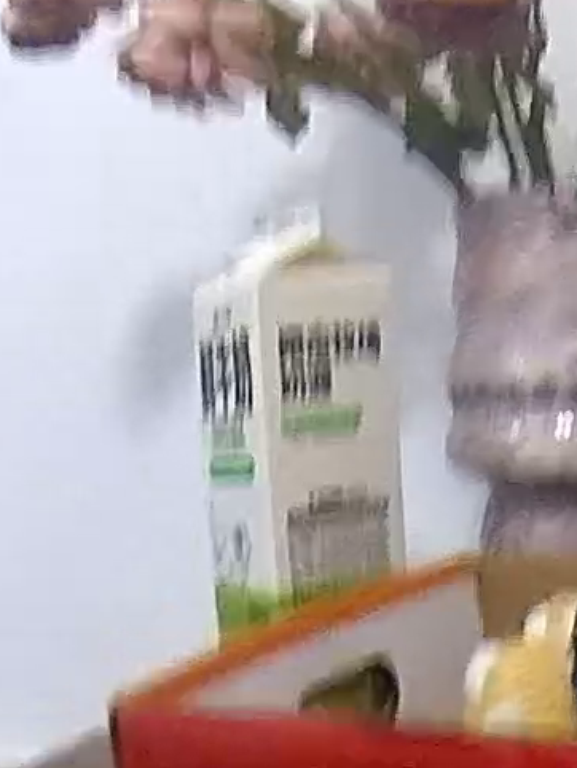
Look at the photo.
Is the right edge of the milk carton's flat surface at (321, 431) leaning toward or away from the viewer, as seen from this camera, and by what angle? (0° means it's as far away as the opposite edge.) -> 27° away
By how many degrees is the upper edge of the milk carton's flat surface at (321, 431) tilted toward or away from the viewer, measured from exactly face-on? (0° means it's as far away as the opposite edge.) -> 0°
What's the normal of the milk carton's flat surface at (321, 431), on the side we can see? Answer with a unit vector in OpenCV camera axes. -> x=0.43, y=-0.04, z=-0.90
